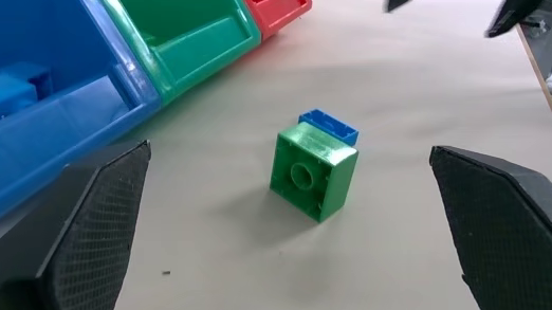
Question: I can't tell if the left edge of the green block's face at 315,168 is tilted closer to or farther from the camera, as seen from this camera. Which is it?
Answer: Farther

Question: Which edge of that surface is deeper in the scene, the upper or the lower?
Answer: Lower

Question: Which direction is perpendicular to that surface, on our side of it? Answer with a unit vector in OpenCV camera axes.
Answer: (-0.67, 0.38, -0.64)

